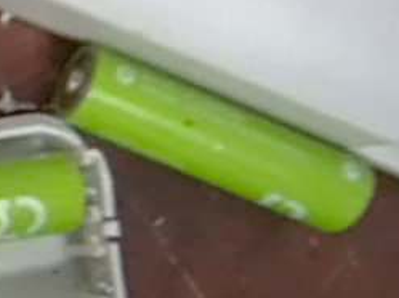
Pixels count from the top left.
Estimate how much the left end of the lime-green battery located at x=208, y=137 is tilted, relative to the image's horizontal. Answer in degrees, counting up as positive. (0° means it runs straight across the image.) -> 23
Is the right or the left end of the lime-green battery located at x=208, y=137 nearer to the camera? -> The left end.
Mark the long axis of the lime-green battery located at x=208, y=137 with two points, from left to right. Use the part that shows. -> x=64, y=75 and x=367, y=205
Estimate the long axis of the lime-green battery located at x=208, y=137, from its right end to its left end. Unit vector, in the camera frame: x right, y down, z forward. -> [-0.80, -0.37, -0.46]
